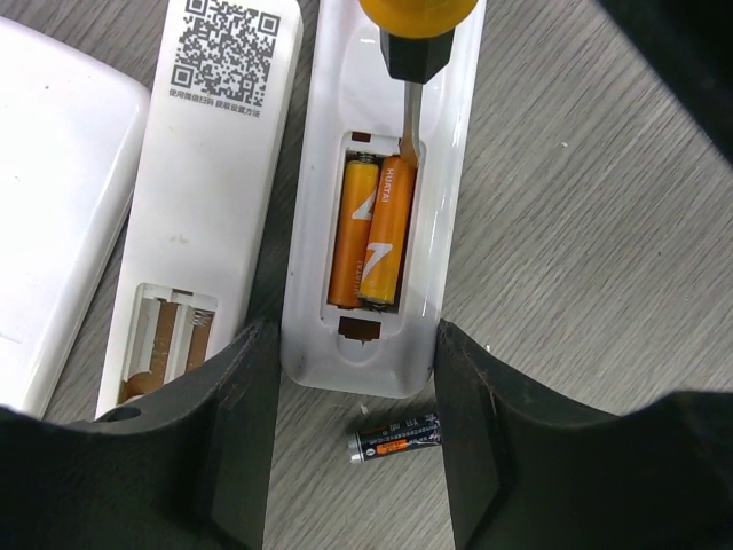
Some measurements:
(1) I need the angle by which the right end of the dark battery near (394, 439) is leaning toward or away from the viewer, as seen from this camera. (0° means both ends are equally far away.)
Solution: away from the viewer by 7 degrees
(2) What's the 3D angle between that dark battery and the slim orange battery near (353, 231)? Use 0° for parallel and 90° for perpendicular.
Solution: 71 degrees
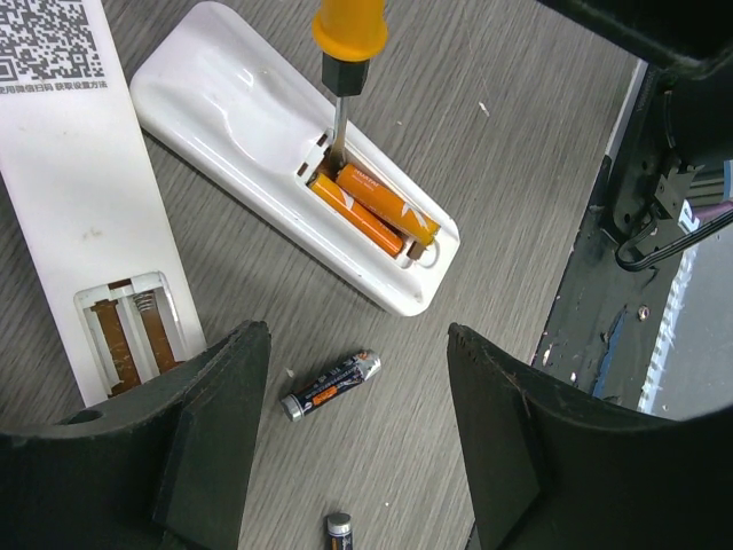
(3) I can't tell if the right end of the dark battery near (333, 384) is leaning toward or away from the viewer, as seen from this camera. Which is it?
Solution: away from the viewer
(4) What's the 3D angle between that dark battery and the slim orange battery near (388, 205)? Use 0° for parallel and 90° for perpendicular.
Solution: 55 degrees
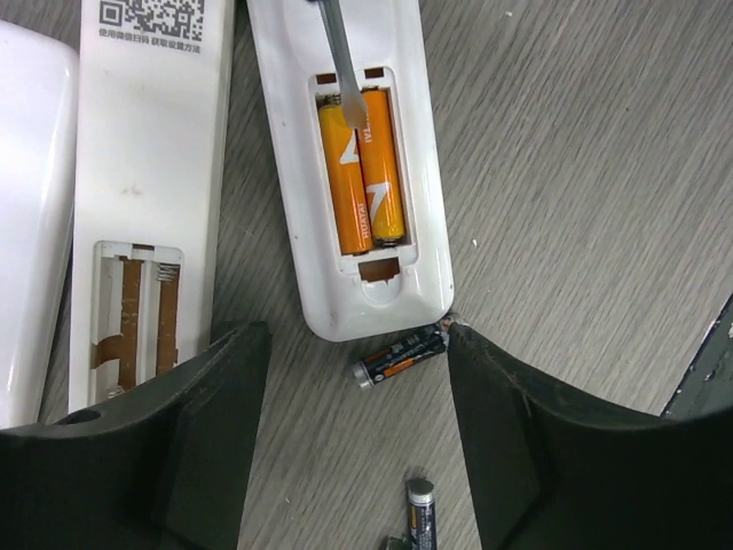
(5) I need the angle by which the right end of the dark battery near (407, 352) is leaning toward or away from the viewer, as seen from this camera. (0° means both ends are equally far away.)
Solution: away from the viewer by 3 degrees
